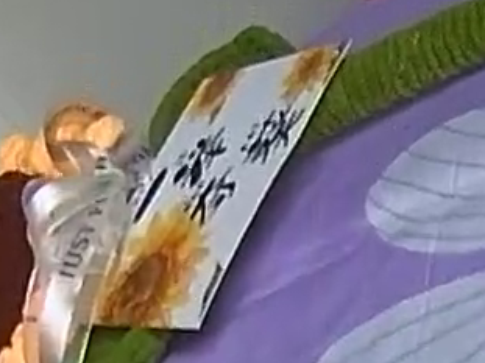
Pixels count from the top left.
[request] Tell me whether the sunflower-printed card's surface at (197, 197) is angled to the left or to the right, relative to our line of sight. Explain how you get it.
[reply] Normal (right, down, forward): x=-0.65, y=-0.58, z=-0.49
Result: left
